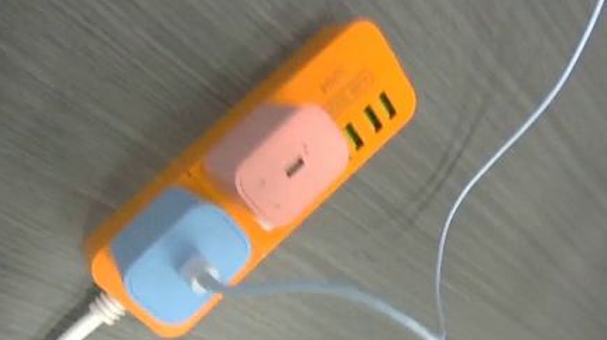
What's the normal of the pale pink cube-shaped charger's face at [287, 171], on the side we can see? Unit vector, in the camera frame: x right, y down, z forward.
(0.40, 0.10, -0.91)
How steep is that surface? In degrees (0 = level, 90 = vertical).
1 degree.
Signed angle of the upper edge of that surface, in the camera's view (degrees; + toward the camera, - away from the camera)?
6
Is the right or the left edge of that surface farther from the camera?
The right edge.
